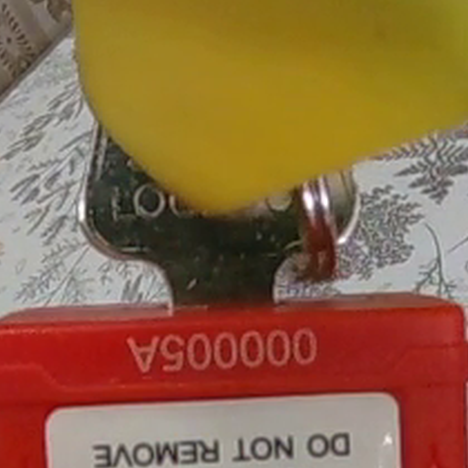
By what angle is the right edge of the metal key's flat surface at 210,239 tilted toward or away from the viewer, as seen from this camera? Toward by 4 degrees.
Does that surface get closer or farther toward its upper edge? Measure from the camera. Closer.
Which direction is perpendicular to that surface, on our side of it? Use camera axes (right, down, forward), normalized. (-0.04, 0.17, -0.98)
